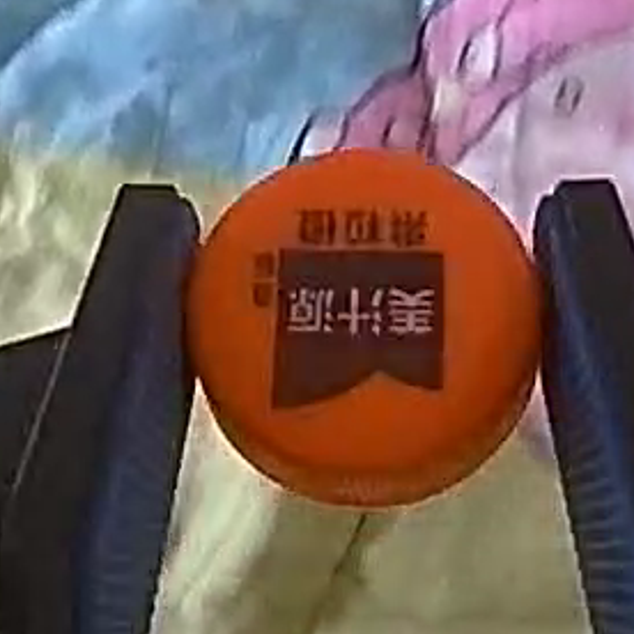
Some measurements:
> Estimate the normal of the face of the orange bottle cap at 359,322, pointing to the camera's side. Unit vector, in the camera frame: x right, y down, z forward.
[-0.09, -0.34, -0.94]
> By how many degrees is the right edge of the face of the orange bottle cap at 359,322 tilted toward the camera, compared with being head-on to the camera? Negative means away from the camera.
4
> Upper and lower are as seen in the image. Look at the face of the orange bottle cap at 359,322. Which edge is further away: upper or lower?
The upper edge
